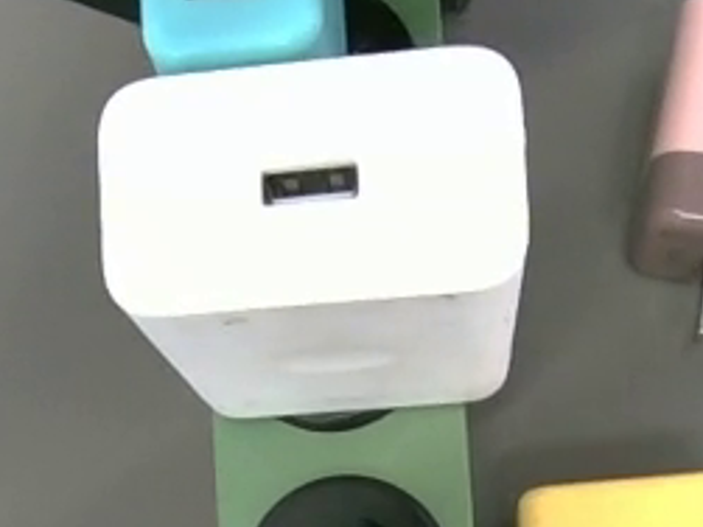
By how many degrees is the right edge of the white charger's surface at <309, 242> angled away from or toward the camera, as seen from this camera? toward the camera by 8 degrees
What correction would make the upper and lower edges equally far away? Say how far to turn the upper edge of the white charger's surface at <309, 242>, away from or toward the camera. turn it toward the camera by 18 degrees
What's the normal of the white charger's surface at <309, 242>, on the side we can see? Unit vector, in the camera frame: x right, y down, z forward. (-0.09, -0.29, -0.95)
